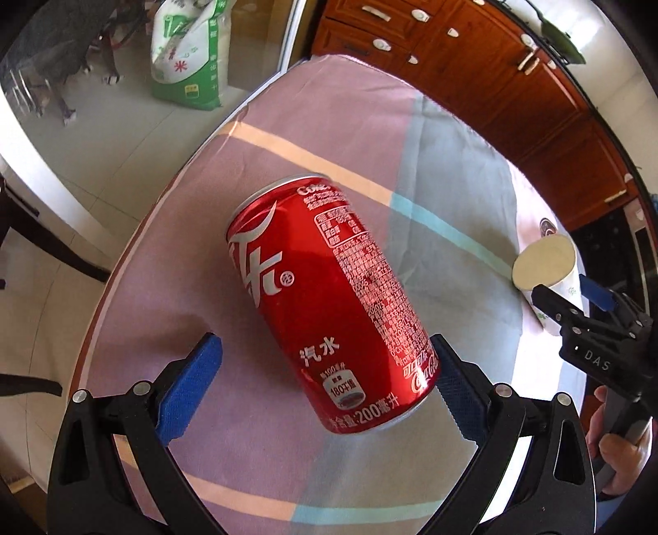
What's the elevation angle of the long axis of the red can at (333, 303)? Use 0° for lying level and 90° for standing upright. 4 degrees
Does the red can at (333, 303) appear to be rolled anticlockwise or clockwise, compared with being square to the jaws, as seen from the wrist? anticlockwise
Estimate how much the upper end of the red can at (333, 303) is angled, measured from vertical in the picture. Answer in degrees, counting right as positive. -28
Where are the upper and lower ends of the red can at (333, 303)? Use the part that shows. (270, 185) and (396, 420)
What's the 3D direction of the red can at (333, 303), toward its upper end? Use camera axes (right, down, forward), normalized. (-0.47, -0.86, 0.18)
